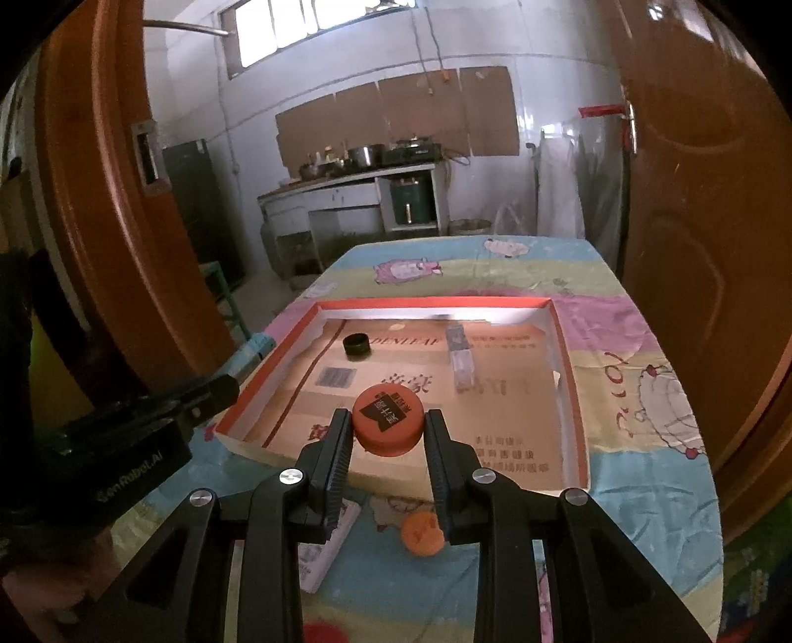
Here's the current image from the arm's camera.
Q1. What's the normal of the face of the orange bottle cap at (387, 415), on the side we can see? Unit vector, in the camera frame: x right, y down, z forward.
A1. x=0.01, y=-0.74, z=-0.67

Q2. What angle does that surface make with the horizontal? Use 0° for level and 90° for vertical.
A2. 14°.

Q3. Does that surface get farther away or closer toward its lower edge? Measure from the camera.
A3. Closer.

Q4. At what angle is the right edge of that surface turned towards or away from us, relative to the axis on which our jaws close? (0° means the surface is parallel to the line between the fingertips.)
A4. 0°.

